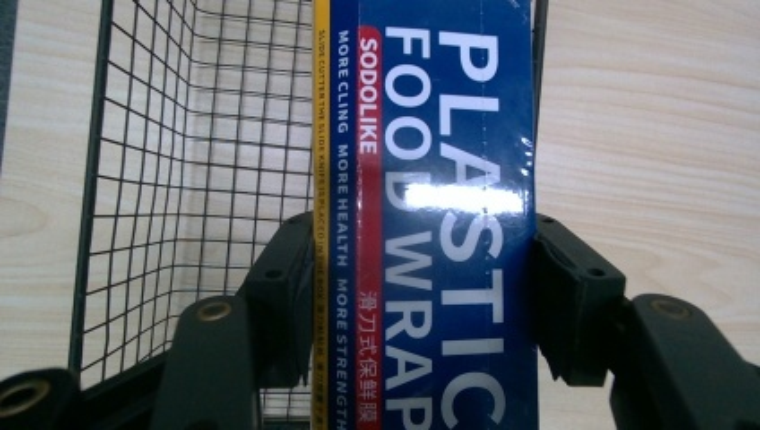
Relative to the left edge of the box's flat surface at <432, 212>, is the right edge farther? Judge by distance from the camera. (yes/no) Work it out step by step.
Normal (right, down, forward): x=0.11, y=-0.09, z=-0.99
Result: Yes.
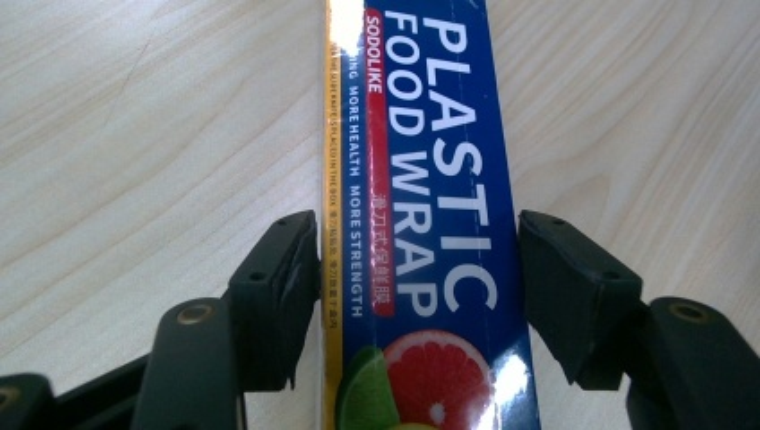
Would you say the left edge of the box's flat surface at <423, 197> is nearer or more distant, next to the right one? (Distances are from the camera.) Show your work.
Normal (right, down, forward): x=0.19, y=-0.30, z=-0.93
Result: Nearer.
